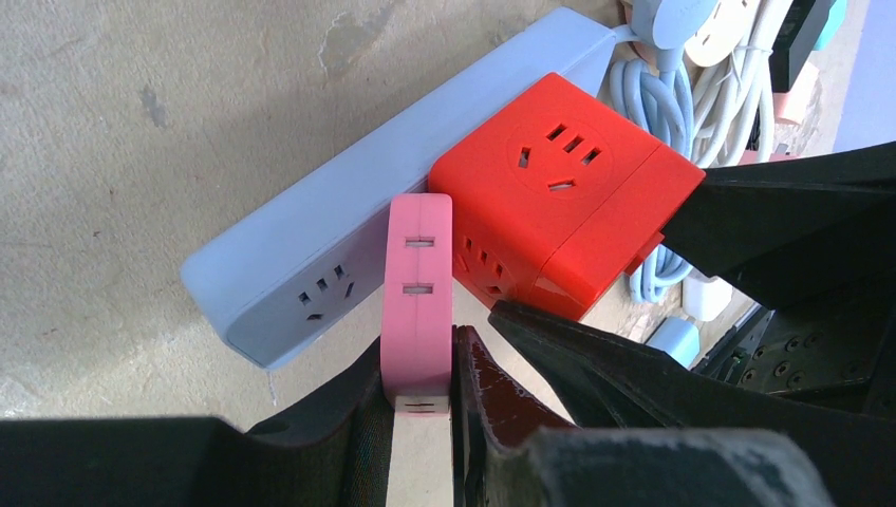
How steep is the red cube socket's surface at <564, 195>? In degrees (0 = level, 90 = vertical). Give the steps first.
Normal (right, down, forward): x=0.00, y=-0.46, z=-0.89
Up: x=0.60, y=0.30, z=-0.74
Result: 59°

